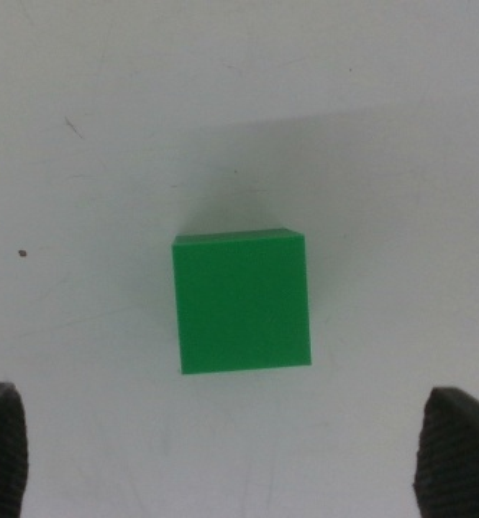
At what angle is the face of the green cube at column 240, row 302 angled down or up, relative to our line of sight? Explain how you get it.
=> Normal (right, down, forward): (0.09, 0.04, -0.99)
Result: 6 degrees down
